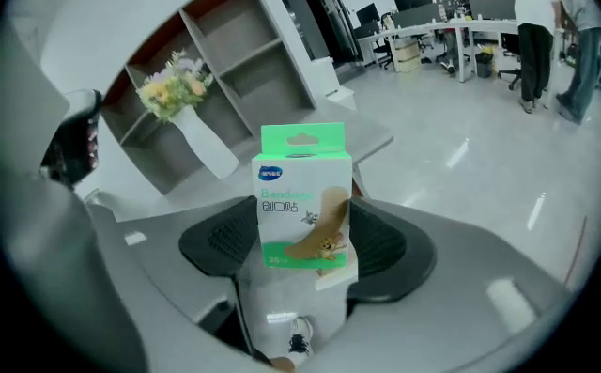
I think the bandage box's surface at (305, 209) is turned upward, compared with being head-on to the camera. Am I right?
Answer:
No
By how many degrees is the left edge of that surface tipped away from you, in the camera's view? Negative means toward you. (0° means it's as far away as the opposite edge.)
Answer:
4
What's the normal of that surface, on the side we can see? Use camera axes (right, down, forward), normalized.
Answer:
[-0.10, 0.36, -0.93]
